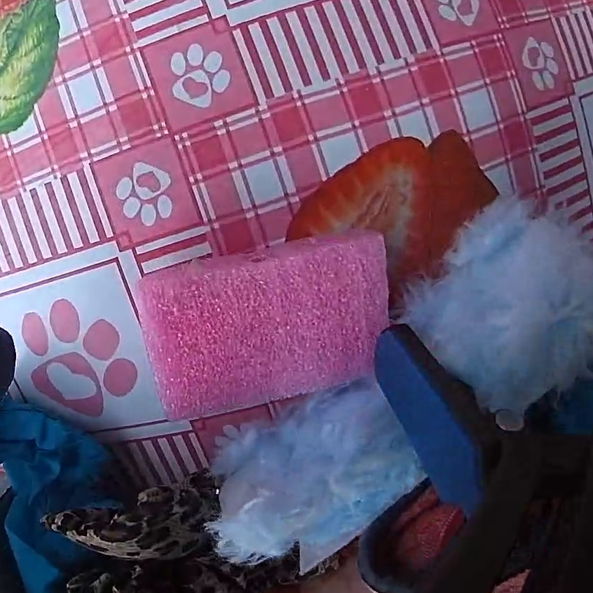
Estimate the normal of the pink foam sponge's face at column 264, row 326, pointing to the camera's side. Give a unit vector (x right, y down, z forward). [0.15, 0.29, -0.95]
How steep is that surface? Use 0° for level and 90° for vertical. 3°
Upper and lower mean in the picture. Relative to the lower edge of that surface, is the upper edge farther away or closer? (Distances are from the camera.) Closer
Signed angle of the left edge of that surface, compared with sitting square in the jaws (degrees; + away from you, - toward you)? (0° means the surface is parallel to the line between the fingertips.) 6
